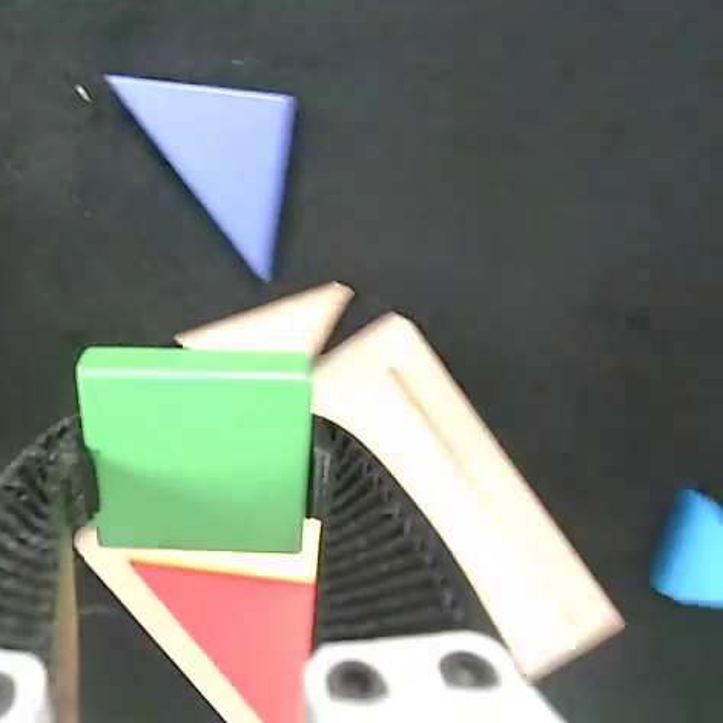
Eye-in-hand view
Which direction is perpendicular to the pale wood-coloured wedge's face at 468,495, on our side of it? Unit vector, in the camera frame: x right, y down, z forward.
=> (0.15, 0.26, -0.95)
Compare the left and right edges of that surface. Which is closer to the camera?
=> Left.
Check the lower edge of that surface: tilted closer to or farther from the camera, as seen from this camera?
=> Farther.
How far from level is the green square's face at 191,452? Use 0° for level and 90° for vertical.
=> 10 degrees.
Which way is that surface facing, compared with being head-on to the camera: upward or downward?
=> Down.
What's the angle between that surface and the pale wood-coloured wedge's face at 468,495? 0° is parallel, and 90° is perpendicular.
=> 9 degrees.
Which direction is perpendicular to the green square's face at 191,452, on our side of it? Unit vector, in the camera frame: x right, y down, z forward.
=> (0.15, 0.41, -0.90)
